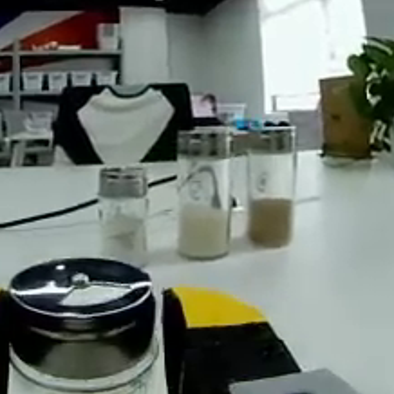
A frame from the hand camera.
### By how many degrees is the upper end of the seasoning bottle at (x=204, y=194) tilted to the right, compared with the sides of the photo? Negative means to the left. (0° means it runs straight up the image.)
0

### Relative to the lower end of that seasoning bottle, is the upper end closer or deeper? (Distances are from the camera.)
closer

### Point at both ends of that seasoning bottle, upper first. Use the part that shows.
(x=203, y=129) and (x=203, y=259)

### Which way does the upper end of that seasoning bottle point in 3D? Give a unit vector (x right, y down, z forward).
x=-0.02, y=-0.98, z=-0.22

